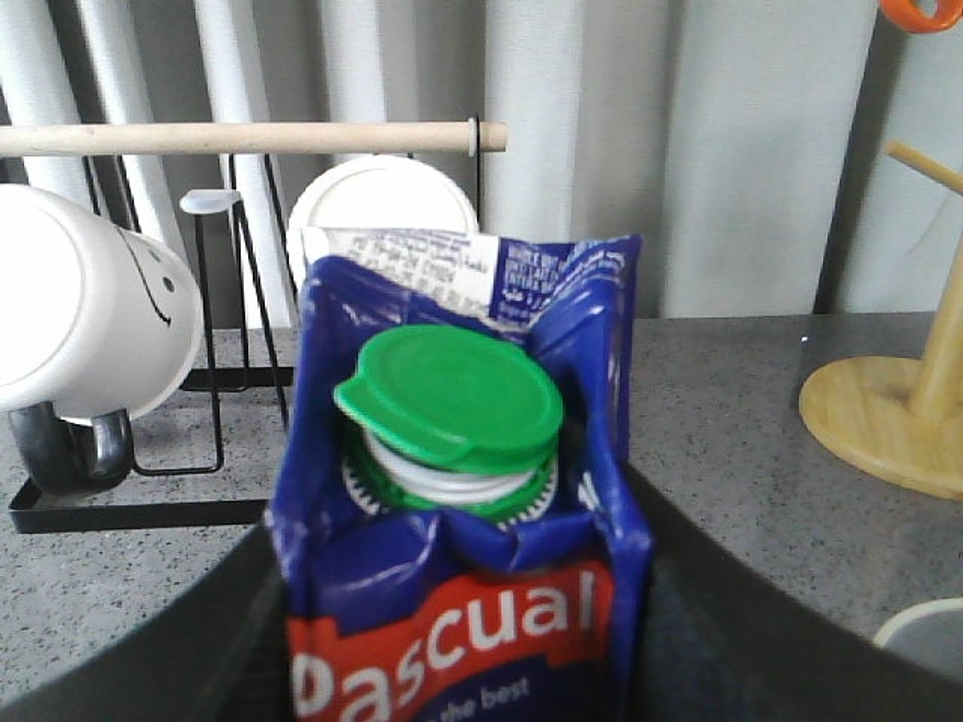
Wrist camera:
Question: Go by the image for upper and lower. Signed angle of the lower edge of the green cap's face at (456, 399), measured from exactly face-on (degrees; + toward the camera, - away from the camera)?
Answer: 53

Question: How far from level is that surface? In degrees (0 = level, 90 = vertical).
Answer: 12°

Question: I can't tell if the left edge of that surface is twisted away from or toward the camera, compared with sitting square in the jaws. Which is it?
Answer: Toward the camera

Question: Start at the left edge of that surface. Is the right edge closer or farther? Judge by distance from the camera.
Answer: Farther

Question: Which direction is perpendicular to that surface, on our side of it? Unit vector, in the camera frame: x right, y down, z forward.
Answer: [0.22, -0.81, -0.54]

